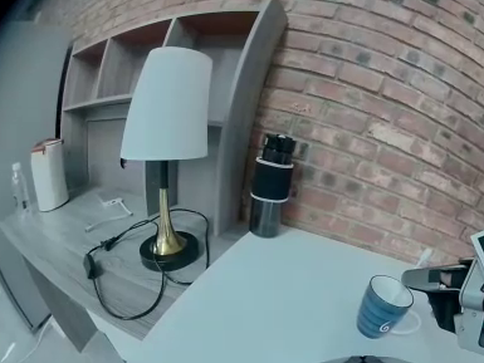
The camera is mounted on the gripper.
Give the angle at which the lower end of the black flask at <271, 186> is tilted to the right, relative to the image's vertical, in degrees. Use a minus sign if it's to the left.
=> -12
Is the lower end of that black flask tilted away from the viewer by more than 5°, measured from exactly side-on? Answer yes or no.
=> Yes
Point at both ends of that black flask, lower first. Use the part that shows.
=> <262, 237> and <283, 134>
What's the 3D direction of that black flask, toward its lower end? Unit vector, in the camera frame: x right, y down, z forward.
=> [-0.15, 0.96, 0.23]
